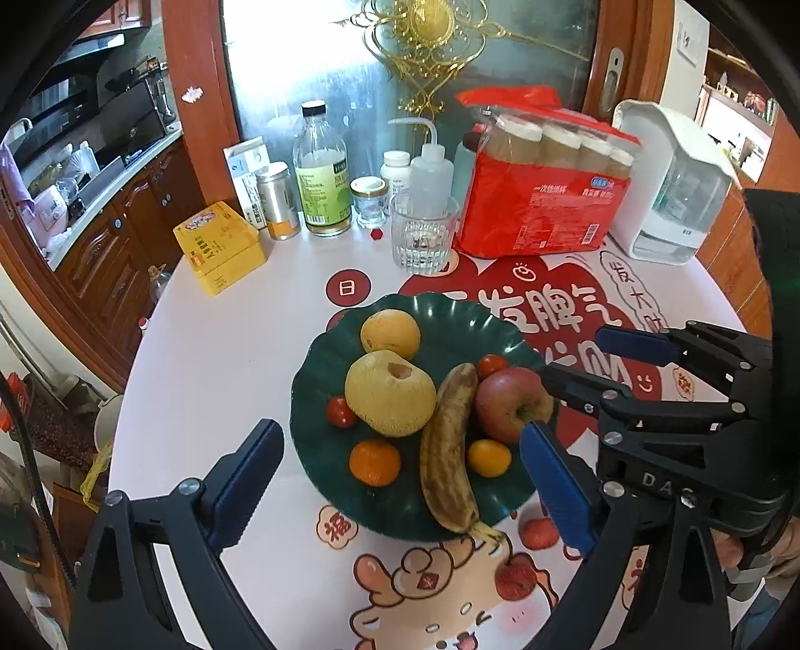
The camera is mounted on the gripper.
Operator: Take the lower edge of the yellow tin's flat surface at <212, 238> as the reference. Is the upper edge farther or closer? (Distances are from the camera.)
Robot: farther
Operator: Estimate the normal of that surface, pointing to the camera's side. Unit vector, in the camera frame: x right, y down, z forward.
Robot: x=0.02, y=-0.62, z=-0.79
